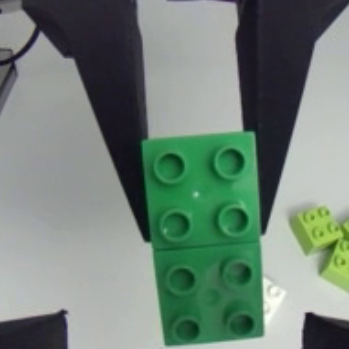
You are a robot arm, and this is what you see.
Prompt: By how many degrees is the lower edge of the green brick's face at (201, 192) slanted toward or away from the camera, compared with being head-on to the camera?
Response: 5 deg away

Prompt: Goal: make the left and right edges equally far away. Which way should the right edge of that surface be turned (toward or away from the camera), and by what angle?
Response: Turn it 4 deg toward the camera

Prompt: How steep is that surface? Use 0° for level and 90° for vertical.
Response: 40 deg

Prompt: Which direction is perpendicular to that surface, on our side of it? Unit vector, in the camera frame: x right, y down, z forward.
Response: [0.00, 0.04, -1.00]

